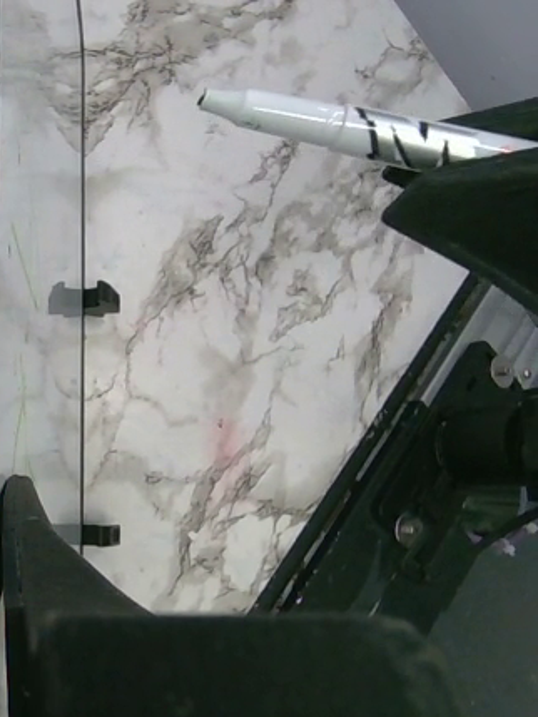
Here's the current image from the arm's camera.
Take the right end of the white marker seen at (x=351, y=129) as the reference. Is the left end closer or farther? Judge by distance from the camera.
Closer

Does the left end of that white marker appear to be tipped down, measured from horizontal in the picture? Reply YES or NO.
NO

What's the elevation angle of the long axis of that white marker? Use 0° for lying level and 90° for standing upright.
27°

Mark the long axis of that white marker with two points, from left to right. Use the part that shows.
(x=199, y=101) and (x=529, y=161)

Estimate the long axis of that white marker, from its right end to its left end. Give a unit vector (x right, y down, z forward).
(-0.95, -0.26, -0.18)

